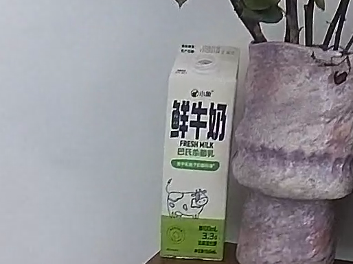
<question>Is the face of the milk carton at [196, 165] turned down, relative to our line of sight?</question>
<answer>yes</answer>
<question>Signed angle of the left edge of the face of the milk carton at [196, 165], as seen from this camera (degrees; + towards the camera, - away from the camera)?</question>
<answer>-7</answer>
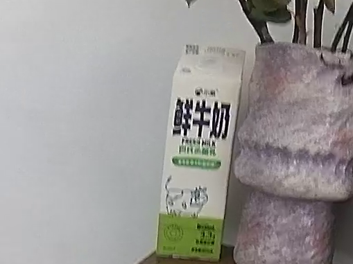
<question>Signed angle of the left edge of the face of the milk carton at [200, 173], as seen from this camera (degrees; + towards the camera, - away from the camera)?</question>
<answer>-5</answer>
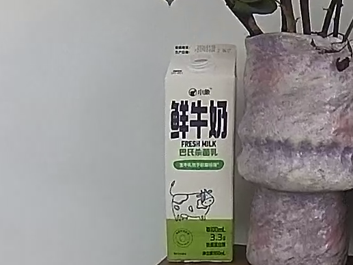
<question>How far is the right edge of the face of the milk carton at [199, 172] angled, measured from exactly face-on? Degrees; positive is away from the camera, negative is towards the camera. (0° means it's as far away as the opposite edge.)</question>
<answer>-6</answer>
